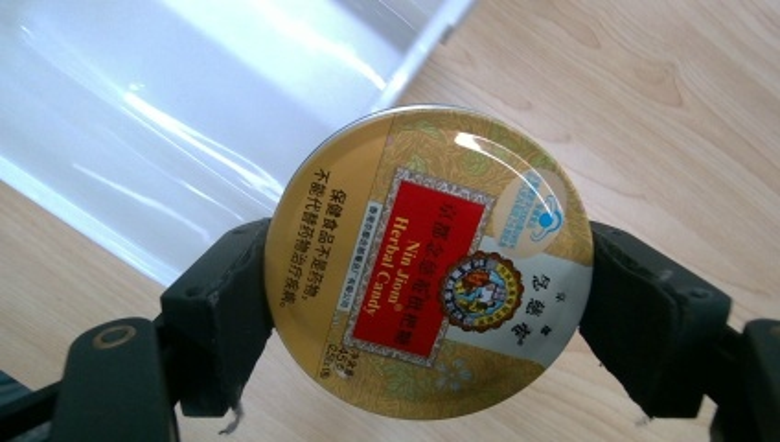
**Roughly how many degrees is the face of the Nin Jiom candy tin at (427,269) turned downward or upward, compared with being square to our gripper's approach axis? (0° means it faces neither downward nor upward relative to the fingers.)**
7 degrees up

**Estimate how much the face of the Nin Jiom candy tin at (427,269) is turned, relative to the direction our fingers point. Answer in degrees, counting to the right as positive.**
0

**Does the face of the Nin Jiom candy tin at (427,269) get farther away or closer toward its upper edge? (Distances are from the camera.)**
closer

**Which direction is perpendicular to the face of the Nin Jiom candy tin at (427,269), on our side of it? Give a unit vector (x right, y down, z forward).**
(0.00, 0.20, -0.98)

